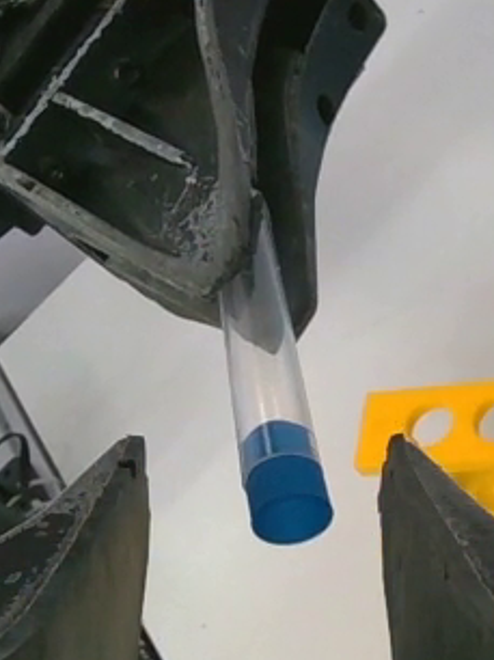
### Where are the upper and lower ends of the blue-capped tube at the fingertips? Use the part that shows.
(243, 215) and (290, 544)

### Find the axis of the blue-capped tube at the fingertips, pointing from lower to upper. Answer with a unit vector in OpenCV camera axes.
(-0.09, -0.68, 0.73)

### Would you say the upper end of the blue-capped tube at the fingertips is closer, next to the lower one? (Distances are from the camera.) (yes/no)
no

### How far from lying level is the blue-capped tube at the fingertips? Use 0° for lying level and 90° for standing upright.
3°

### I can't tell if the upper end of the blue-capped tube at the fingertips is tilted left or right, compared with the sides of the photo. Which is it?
left

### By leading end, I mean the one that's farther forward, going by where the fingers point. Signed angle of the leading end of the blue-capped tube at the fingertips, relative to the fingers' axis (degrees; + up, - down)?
-6

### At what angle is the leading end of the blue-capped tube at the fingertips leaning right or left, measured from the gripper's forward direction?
6° left

